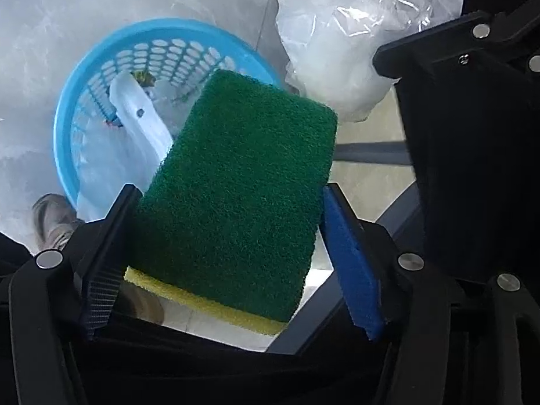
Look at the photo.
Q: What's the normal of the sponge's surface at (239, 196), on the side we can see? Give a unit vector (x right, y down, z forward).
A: x=0.22, y=-0.42, z=-0.88
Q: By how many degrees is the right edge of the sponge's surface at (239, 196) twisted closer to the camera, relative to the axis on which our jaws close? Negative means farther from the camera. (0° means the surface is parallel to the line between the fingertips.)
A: -7
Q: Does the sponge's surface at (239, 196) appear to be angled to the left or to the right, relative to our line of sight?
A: To the right
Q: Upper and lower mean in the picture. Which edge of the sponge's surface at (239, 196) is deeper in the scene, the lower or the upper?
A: The upper edge
